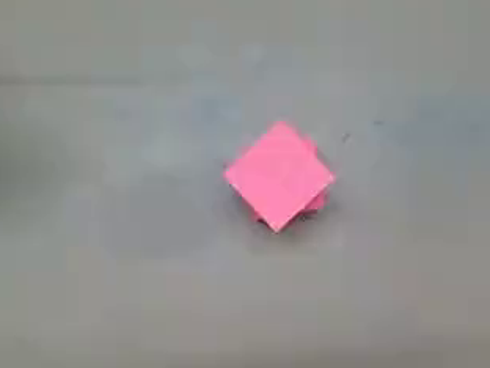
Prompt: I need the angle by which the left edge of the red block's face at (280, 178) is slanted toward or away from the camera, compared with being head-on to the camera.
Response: 0 degrees

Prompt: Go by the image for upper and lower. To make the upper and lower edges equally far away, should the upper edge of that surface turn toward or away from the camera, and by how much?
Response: turn it toward the camera by 4 degrees

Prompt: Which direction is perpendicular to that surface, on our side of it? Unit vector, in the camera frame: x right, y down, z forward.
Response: x=-0.06, y=-0.06, z=-1.00

